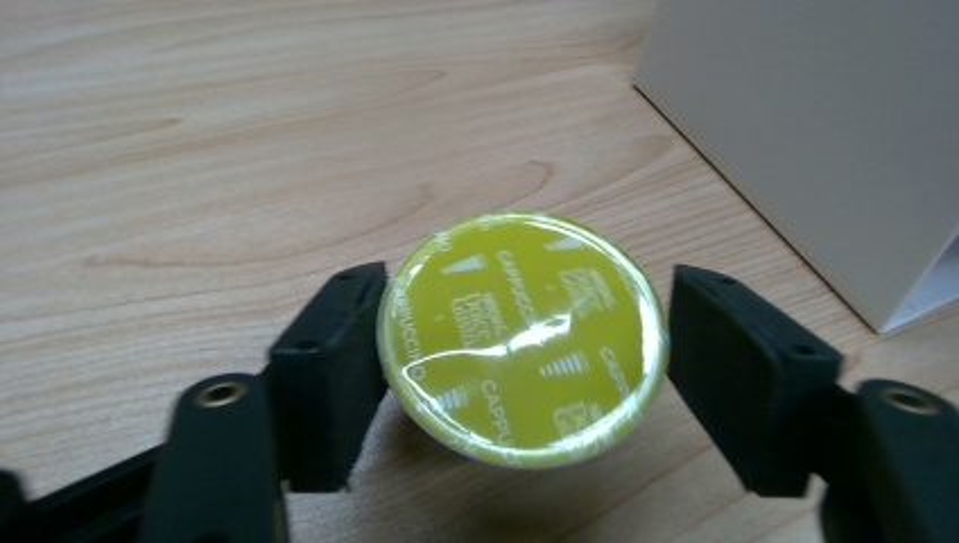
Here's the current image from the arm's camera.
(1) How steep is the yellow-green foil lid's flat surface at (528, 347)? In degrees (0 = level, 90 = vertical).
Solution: 7 degrees
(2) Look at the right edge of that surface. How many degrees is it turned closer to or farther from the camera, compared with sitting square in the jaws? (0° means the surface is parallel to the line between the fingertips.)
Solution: 0 degrees
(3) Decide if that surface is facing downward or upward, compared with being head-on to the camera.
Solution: up
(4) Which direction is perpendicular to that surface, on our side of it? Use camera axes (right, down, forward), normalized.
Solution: (0.01, -0.50, -0.87)
